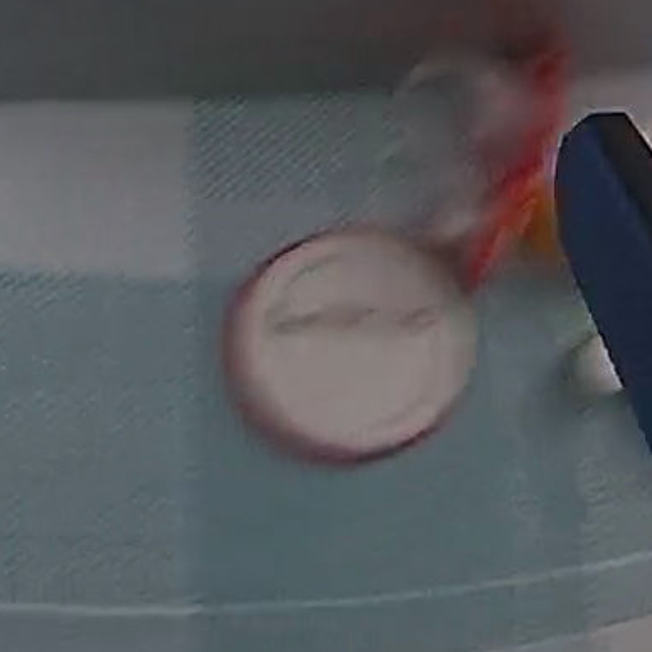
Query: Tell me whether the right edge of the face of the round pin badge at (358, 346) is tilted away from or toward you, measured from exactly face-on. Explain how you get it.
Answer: Normal (right, down, forward): x=0.25, y=-0.25, z=-0.94
Result: away from me
